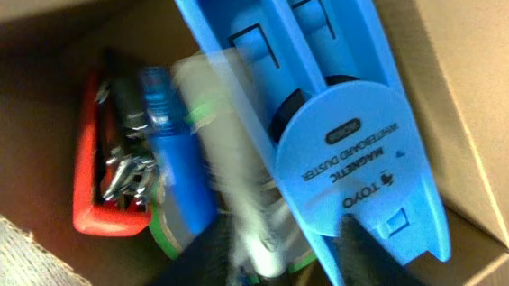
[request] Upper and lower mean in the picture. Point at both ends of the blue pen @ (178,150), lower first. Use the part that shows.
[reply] (205,231) and (150,67)
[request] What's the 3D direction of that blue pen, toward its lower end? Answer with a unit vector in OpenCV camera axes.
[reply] [0.25, 0.93, 0.28]
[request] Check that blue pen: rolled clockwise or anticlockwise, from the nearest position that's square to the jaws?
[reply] Anticlockwise.
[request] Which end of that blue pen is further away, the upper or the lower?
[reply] The lower end.
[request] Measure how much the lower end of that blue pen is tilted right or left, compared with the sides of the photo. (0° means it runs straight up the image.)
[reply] 19° right.
